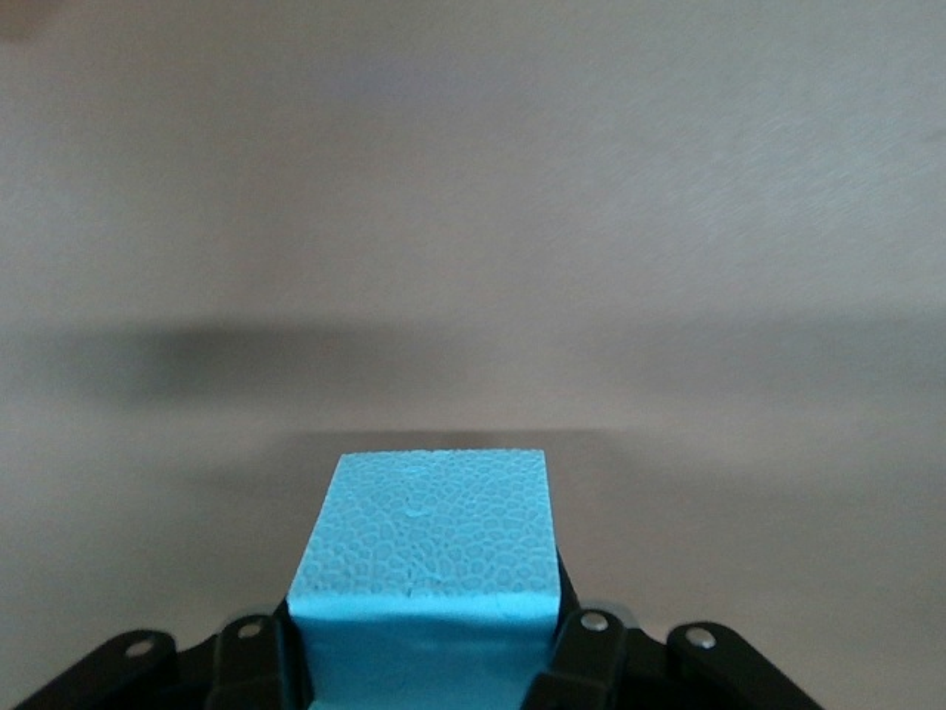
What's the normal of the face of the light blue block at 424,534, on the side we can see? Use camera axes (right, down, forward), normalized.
x=-0.03, y=-0.93, z=-0.36
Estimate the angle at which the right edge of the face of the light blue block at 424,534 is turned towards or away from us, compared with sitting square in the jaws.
Towards us by 1°.
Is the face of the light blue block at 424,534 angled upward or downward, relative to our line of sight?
Upward.
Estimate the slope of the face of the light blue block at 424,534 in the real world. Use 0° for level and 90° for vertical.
79°.
